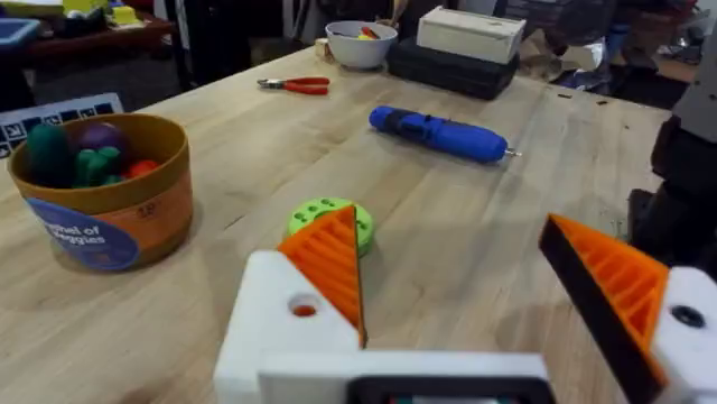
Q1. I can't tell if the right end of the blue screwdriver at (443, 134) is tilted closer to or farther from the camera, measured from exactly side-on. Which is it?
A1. closer

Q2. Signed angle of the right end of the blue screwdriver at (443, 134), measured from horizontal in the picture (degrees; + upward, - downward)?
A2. -17

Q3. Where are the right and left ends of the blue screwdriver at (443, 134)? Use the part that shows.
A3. (519, 157) and (370, 113)

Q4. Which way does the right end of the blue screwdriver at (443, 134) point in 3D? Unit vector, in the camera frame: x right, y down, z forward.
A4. x=0.85, y=0.34, z=-0.40

